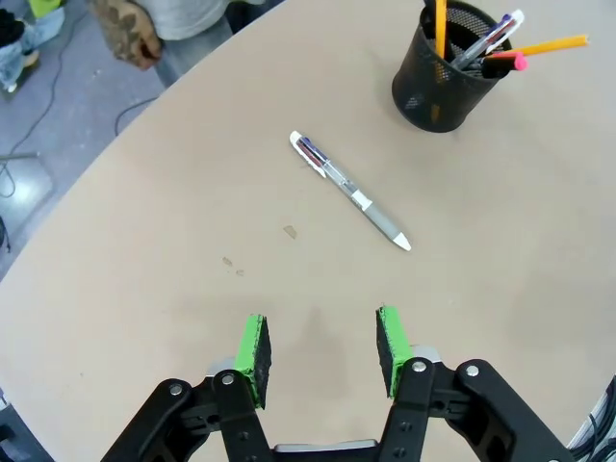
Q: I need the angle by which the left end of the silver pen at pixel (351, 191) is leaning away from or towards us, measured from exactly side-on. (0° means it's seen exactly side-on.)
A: Away by 4 degrees
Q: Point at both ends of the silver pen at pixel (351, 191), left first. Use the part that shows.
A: (290, 134) and (410, 248)
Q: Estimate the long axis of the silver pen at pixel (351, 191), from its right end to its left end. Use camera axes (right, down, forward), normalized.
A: (-0.71, -0.70, 0.07)
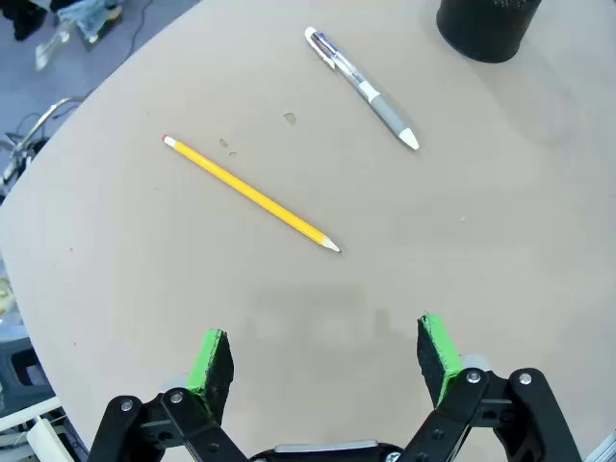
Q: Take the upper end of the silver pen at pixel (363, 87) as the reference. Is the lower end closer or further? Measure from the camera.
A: Closer
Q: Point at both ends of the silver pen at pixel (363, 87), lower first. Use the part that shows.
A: (417, 149) and (306, 29)
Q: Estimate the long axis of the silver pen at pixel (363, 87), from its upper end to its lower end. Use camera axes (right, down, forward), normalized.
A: (0.57, 0.80, -0.19)
